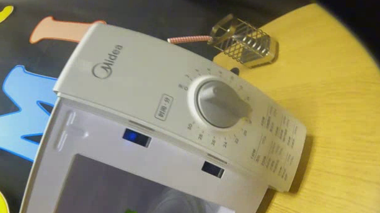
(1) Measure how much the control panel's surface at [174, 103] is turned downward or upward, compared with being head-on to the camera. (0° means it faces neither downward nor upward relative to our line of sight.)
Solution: 10° up
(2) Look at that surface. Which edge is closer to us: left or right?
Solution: left
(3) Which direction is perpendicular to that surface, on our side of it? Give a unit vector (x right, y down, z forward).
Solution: (0.38, -0.14, -0.92)
